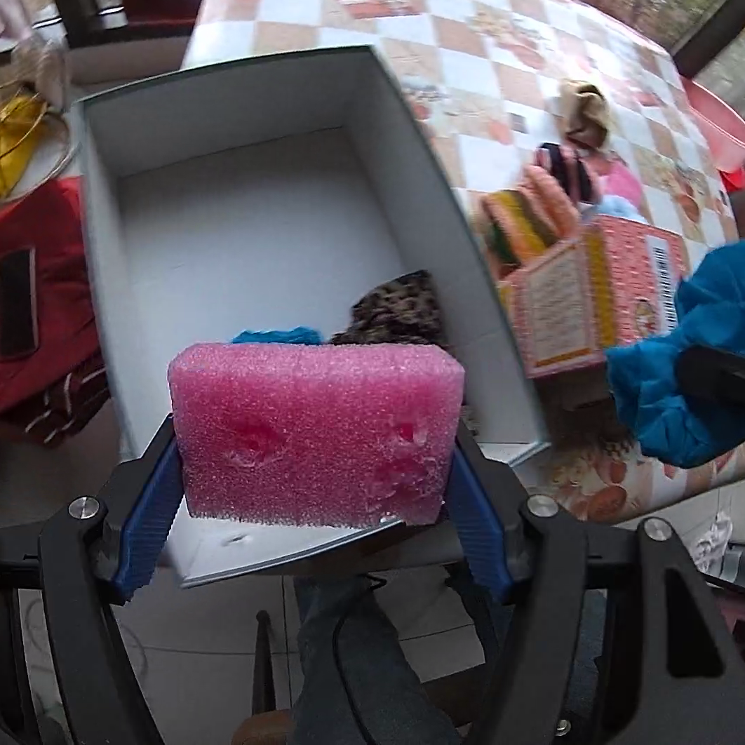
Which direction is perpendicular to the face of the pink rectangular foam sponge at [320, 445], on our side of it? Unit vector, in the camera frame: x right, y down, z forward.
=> x=0.10, y=0.27, z=-0.96
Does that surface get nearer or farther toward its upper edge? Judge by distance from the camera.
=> Nearer
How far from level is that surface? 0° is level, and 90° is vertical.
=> 24 degrees
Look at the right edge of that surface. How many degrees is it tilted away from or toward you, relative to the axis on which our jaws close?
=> Toward by 2 degrees
